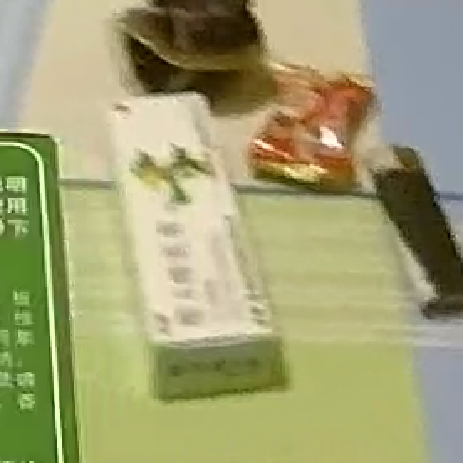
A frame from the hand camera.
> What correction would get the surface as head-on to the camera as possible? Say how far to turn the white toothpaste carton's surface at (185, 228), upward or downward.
turn it down by 47 degrees
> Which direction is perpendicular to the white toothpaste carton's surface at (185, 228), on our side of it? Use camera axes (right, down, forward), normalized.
(0.06, -0.73, -0.68)
